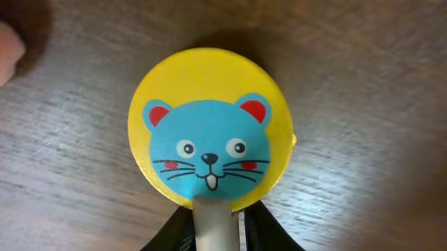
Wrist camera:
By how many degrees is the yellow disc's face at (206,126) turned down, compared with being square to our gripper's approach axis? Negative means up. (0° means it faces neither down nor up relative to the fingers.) -10
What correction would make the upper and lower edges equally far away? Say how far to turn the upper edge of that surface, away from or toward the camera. turn it away from the camera by 16 degrees
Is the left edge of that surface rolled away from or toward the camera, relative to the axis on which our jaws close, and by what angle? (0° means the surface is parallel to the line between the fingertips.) away from the camera by 4 degrees
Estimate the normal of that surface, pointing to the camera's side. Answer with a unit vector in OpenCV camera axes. (-0.07, 0.28, -0.96)
